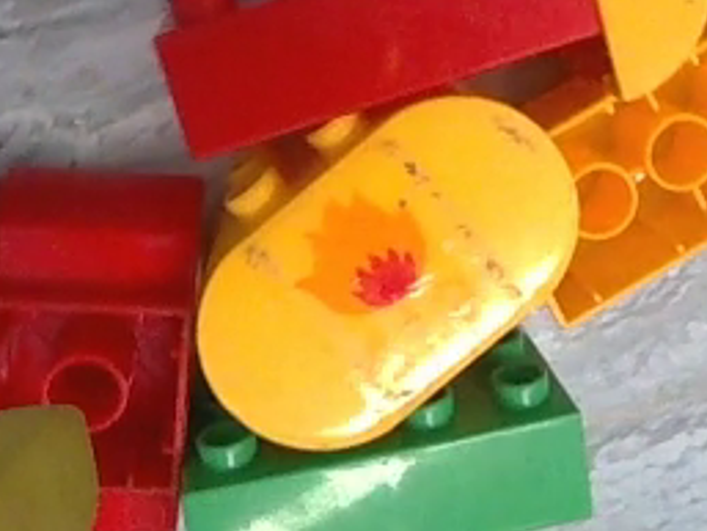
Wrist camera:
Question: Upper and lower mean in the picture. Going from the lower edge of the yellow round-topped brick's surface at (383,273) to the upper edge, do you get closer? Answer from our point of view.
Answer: Yes

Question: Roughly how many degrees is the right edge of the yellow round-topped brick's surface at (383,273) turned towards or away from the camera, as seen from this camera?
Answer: Away by 7 degrees

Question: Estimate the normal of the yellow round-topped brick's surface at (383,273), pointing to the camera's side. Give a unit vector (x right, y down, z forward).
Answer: x=0.10, y=0.32, z=-0.94

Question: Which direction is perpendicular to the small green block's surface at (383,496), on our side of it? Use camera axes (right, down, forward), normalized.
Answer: x=0.11, y=0.32, z=-0.94

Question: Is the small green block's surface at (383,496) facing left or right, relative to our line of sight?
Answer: Right

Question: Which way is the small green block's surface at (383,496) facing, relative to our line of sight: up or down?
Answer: Down

